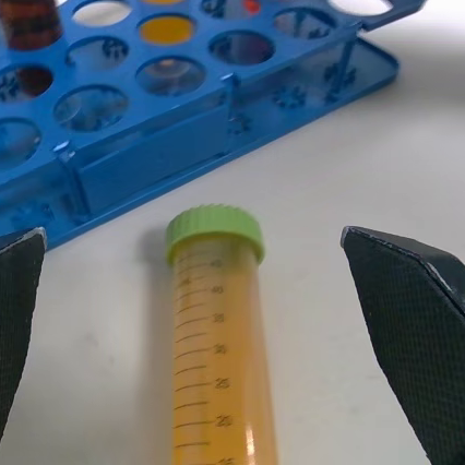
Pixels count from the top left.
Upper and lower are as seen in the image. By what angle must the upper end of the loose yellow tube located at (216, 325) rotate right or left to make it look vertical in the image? turn it 3 degrees right
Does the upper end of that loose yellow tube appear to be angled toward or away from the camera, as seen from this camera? away from the camera
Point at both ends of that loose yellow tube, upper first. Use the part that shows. (210, 204) and (223, 464)
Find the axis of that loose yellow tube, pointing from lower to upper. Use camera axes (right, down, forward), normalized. x=-0.07, y=-0.83, z=0.56
